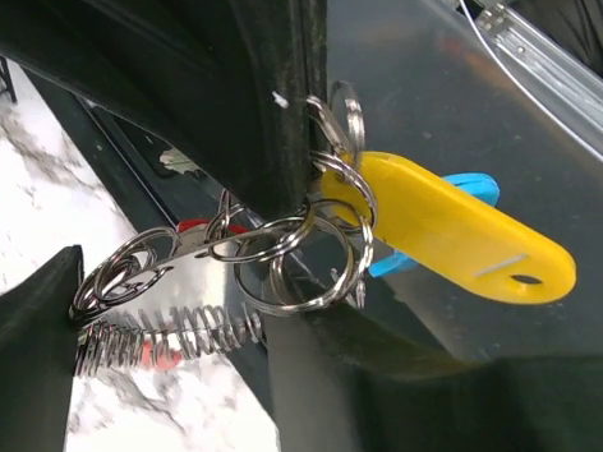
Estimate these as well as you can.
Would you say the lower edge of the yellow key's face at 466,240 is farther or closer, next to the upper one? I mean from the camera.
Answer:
farther
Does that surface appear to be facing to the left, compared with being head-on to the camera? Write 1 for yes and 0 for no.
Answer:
1
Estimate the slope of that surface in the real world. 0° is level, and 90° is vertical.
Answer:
83 deg
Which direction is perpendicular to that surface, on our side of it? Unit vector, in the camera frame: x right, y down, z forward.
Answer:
x=-0.32, y=0.70, z=-0.63
